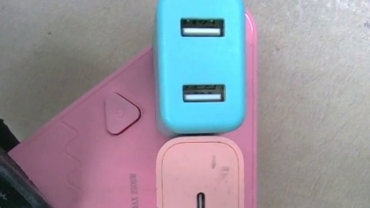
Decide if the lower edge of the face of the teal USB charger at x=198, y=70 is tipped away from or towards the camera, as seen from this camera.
Towards the camera

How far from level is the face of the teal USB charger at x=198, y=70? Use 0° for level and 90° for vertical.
8°

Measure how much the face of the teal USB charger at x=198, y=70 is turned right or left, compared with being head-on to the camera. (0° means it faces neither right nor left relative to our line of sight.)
4° right

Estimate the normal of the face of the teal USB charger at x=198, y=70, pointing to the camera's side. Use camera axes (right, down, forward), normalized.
x=0.04, y=-0.13, z=-0.99

